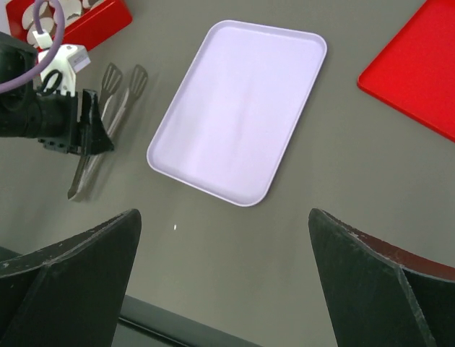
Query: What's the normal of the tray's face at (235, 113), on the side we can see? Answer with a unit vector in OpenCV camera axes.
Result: x=-0.28, y=-0.29, z=-0.92
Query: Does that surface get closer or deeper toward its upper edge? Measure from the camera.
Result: Deeper.
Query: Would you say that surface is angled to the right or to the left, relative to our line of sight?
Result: Left.
